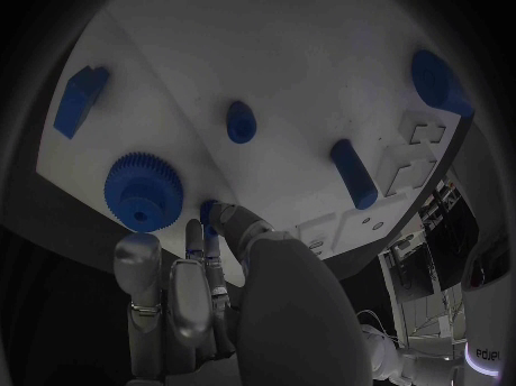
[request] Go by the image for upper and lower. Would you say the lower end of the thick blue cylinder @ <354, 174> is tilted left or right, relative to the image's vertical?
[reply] right
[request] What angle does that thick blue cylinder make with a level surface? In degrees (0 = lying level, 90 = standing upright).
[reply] 86°
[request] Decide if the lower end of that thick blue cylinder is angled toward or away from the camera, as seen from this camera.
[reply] toward
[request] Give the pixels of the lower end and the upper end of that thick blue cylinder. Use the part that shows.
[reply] <370, 206> and <335, 143>
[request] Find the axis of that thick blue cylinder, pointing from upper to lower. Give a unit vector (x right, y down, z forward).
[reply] x=0.26, y=0.75, z=-0.61
